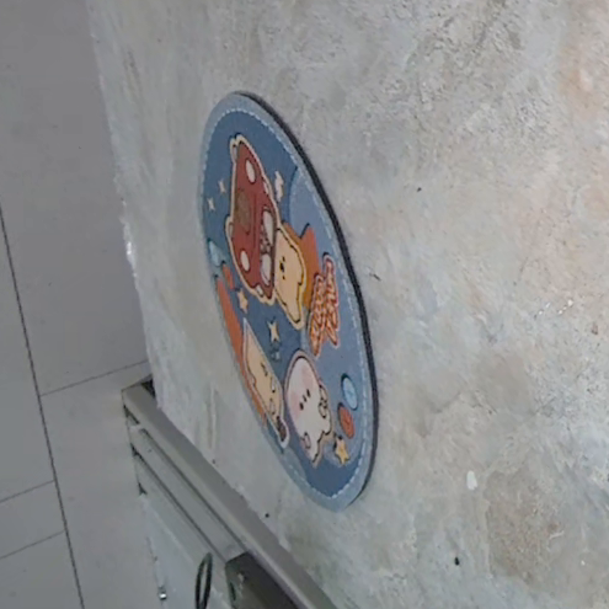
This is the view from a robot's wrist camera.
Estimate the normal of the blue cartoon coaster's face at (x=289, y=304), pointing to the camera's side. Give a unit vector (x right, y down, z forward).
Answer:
x=-0.92, y=0.28, z=-0.27
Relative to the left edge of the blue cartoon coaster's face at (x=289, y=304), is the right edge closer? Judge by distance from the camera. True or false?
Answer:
true
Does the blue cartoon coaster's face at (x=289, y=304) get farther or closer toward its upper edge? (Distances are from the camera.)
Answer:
closer
